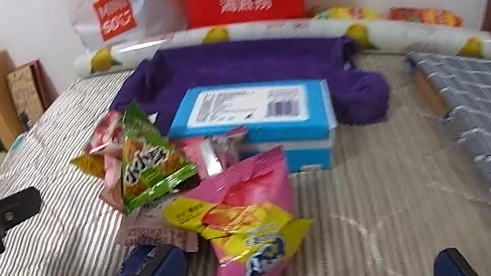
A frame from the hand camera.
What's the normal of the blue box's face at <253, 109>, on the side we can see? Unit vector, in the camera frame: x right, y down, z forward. x=-0.13, y=-0.76, z=-0.63
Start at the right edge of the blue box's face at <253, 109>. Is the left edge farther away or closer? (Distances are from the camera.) farther away
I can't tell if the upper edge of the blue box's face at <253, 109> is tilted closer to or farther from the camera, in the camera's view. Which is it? farther
